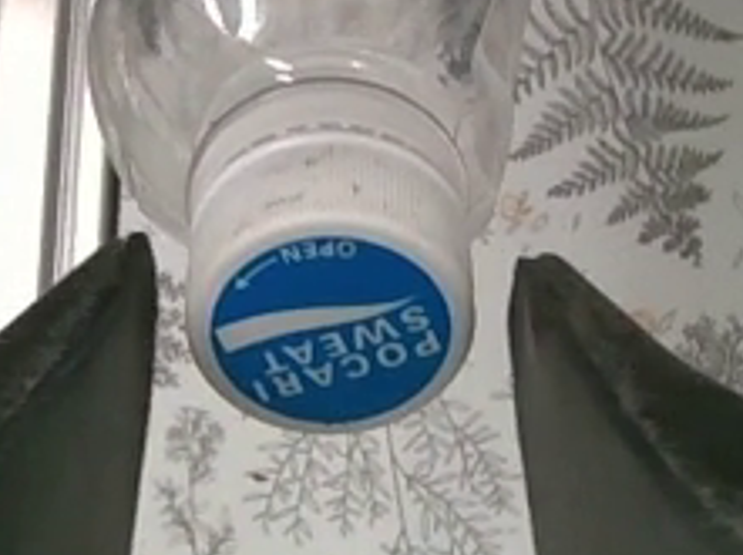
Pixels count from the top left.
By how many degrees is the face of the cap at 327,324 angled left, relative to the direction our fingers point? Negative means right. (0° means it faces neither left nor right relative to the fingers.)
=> -2
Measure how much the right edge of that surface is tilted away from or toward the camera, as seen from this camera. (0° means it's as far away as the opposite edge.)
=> away from the camera by 2°
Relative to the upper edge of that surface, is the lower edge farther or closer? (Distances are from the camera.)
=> farther
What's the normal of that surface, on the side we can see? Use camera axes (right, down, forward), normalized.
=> [0.05, 0.60, -0.80]
